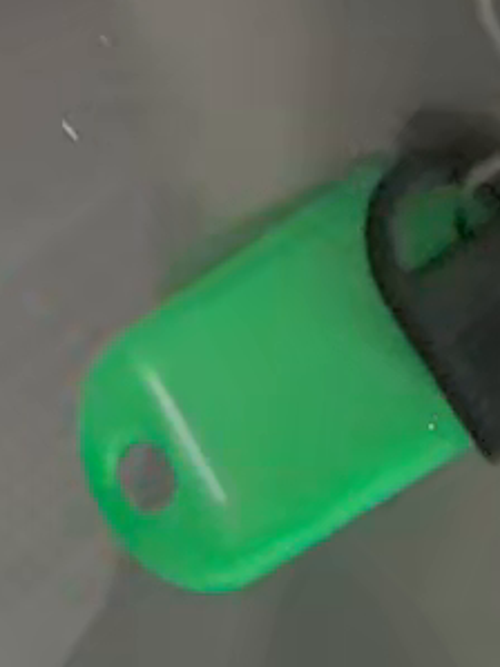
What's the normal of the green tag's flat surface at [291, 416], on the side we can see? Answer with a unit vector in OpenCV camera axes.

[-0.16, 0.27, -0.95]

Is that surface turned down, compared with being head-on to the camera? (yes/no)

yes

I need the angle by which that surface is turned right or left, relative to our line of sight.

left by 9°

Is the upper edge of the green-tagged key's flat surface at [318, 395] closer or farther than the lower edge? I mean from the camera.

closer

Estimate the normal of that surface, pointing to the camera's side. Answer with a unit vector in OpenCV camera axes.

[-0.16, 0.28, -0.95]

